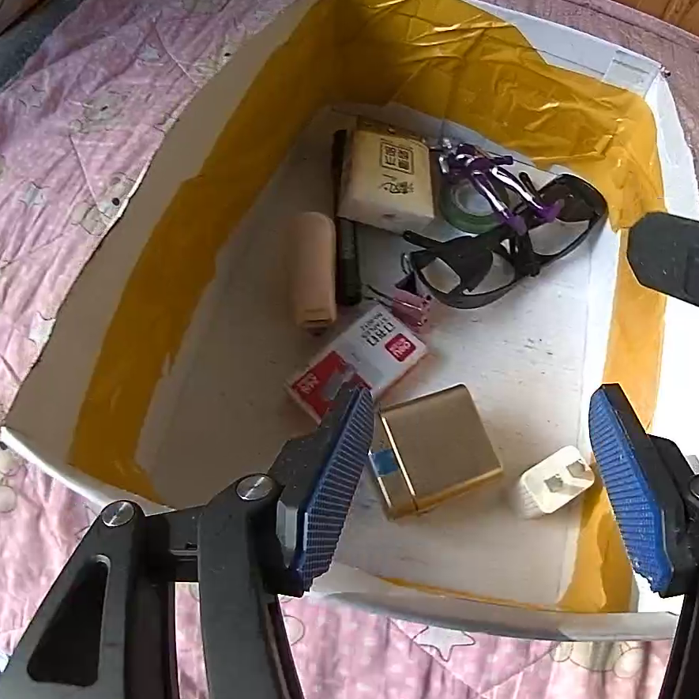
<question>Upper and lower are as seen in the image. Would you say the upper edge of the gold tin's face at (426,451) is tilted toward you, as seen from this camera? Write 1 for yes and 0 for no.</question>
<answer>0</answer>
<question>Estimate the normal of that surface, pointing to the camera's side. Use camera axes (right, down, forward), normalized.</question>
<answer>[0.03, -0.40, -0.91]</answer>
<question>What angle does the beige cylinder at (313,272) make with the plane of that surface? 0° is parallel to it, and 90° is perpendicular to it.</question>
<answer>23 deg.</answer>
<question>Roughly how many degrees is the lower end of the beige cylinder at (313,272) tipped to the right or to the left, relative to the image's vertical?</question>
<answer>To the left by 1 deg.</answer>
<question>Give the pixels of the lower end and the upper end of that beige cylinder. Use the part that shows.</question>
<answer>(313,333) and (315,212)</answer>
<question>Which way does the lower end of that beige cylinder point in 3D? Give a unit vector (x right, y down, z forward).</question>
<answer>[0.02, 1.00, -0.01]</answer>
